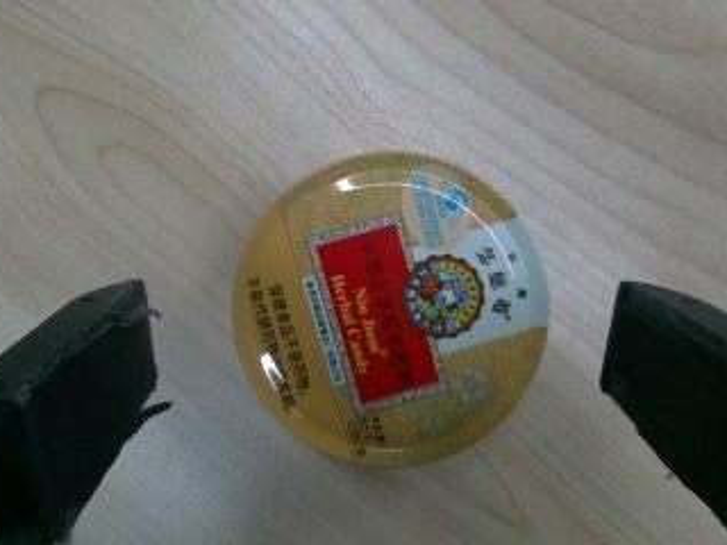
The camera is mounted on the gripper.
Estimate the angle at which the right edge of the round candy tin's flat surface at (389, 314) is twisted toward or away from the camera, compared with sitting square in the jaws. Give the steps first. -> Normal (right, down, forward): [0.07, 0.07, -1.00]
Line between the fingertips: [1.00, 0.01, 0.06]
Result: 1 deg away from the camera.
